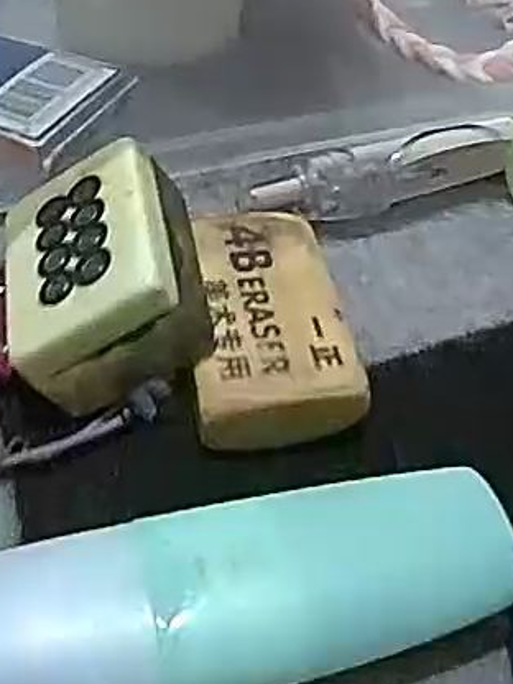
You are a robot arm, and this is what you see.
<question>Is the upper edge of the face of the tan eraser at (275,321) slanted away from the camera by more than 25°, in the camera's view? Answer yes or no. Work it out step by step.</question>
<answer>Normal (right, down, forward): [0.07, -0.68, -0.73]
Result: yes</answer>
